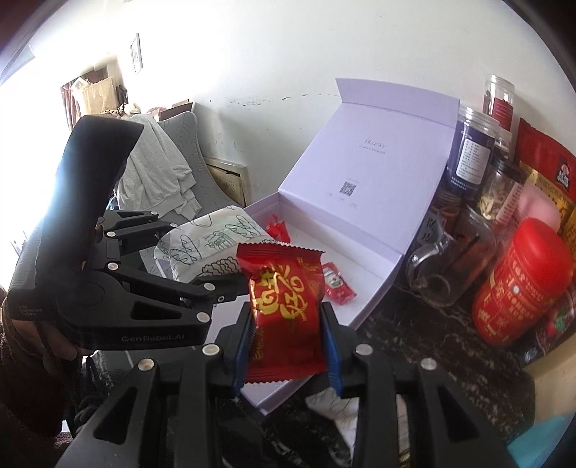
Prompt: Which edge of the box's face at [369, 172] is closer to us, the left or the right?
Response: Right.

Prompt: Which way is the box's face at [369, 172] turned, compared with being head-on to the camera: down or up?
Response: Up.

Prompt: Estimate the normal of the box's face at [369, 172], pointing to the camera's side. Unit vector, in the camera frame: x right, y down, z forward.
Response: [-0.49, -0.34, -0.80]

